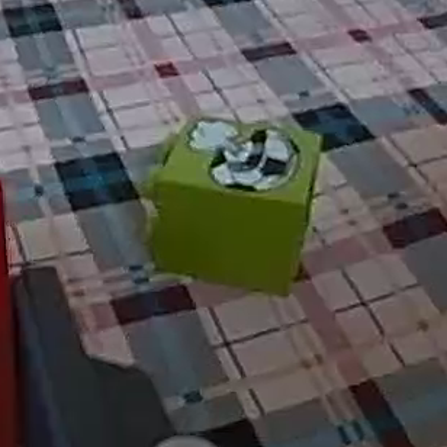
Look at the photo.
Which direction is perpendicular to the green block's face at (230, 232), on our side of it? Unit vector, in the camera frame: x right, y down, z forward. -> x=-0.21, y=0.60, z=-0.77
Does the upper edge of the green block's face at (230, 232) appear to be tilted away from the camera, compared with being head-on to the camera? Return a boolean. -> False
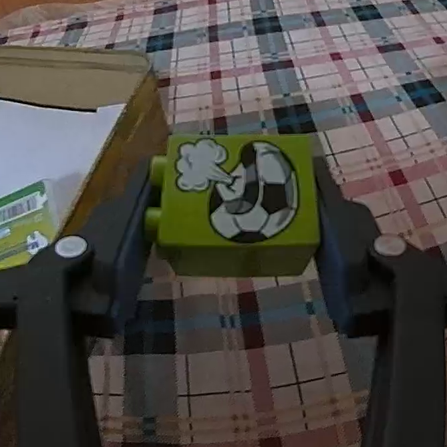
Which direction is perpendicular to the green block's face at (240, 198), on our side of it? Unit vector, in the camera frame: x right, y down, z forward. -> x=-0.03, y=-0.35, z=-0.94
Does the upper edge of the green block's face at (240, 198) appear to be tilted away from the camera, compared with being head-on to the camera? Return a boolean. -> True
